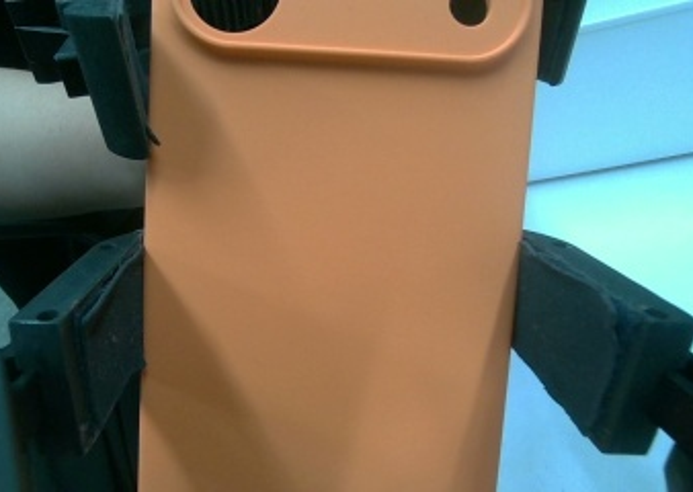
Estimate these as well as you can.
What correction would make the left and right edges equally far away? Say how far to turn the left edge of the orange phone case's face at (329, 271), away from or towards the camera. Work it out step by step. Normal (right, down, forward): [0.11, 0.16, -0.98]
Result: turn it 4° away from the camera
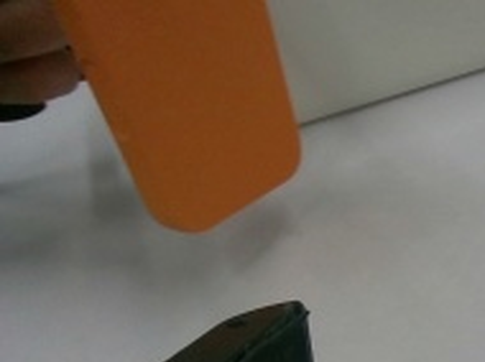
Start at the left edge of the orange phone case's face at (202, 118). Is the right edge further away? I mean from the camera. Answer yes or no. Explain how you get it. Normal (right, down, forward): [0.56, 0.20, -0.80]
Result: yes
